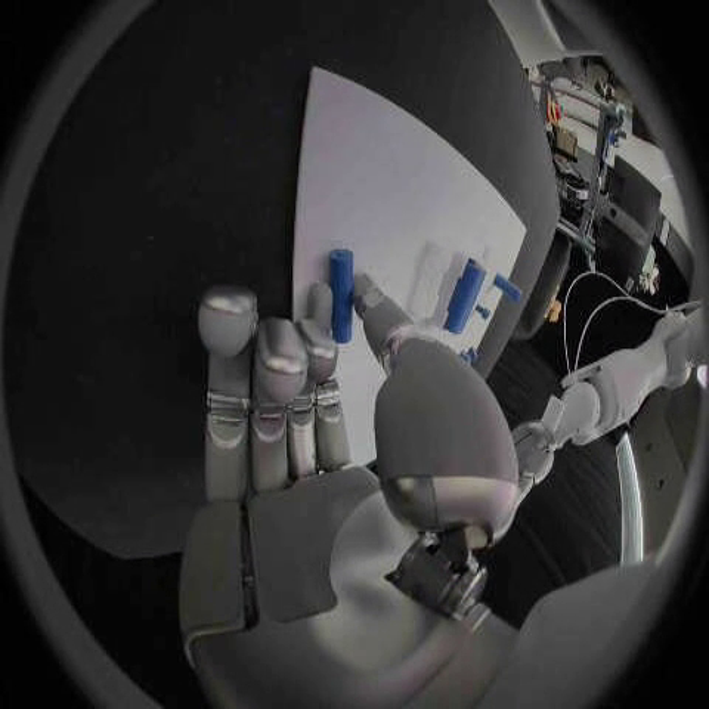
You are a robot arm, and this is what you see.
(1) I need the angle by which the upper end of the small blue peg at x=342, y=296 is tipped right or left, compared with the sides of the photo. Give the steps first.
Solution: Ends: upper x=340, y=249; lower x=344, y=343
Result: 3° left
